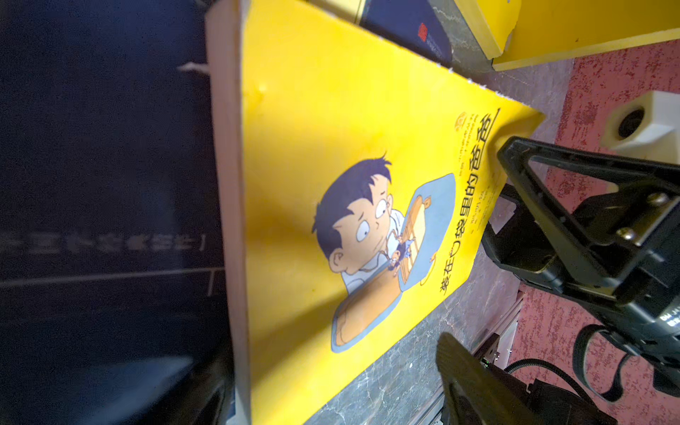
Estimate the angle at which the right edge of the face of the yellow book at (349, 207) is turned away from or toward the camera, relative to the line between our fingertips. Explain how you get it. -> Normal (right, down, forward): x=0.64, y=0.33, z=-0.69
Line between the fingertips: x=1.00, y=0.00, z=0.02
Result: 39 deg away
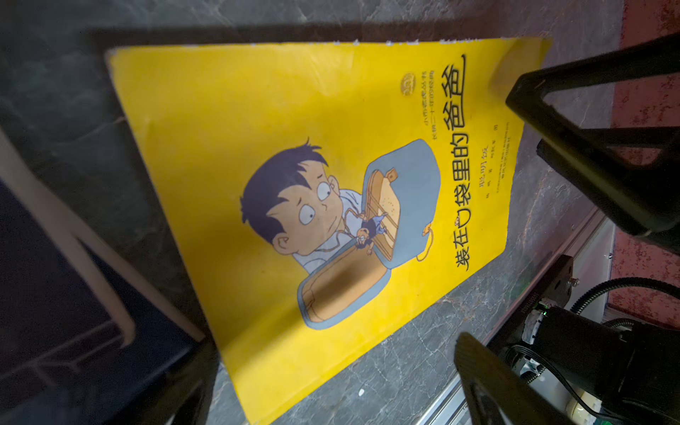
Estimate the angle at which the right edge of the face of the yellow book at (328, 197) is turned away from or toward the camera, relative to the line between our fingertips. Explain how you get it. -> Normal (right, down, forward): x=0.49, y=0.27, z=-0.83
Line between the fingertips: x=1.00, y=0.00, z=0.02
Result: 28 deg away
